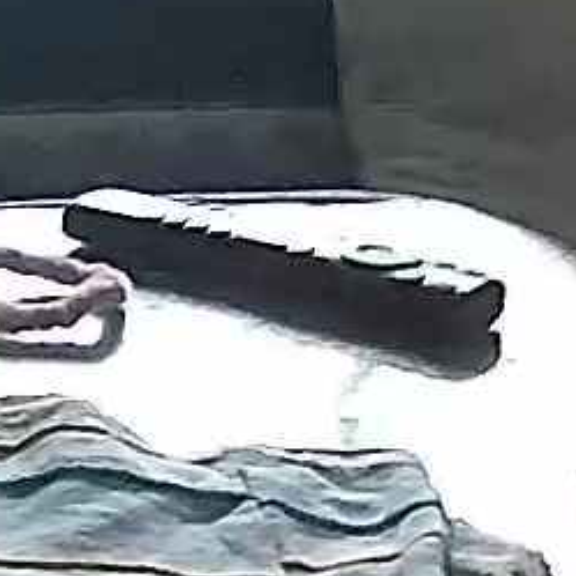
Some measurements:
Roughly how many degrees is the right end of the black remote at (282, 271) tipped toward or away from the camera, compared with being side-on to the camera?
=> 28 degrees toward.
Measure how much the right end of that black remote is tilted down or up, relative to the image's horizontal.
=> 15 degrees down.
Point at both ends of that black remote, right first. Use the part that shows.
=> (498, 331) and (63, 217)
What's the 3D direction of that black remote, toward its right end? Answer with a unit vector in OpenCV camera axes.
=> (0.86, 0.22, -0.45)
